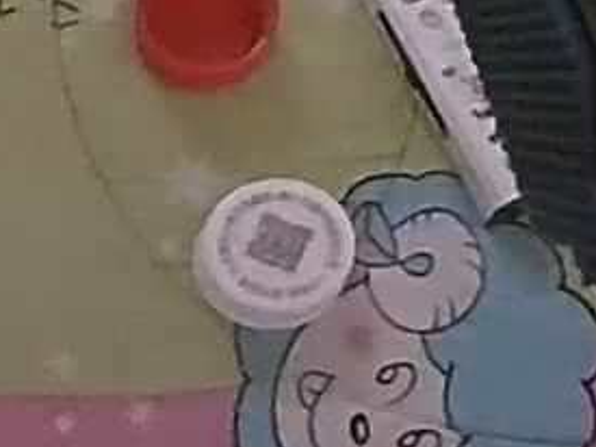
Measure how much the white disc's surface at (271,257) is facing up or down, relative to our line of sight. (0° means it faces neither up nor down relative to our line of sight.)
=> 10 degrees up.
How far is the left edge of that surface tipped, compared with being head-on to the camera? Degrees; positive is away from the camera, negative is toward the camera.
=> 1
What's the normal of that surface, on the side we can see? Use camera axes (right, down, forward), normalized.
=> (0.00, -0.20, -0.98)
